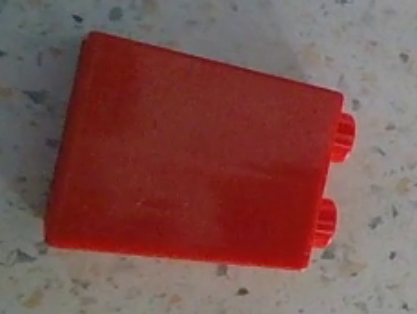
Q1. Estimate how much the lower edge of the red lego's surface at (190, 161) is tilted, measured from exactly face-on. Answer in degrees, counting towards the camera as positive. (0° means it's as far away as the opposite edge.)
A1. -5

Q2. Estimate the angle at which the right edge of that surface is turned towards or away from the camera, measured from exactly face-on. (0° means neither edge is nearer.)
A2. away from the camera by 8 degrees

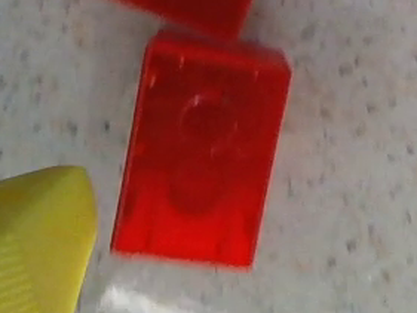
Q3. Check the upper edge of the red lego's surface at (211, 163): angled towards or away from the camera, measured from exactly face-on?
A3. towards the camera

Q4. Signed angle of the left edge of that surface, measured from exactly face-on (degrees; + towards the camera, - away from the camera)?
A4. -2

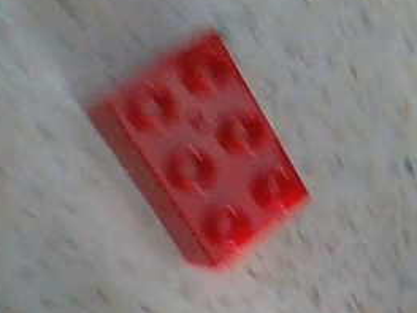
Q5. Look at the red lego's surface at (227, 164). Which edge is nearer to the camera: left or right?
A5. the left edge

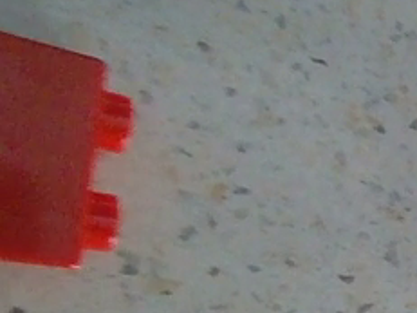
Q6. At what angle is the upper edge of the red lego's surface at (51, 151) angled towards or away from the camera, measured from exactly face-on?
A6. away from the camera by 7 degrees

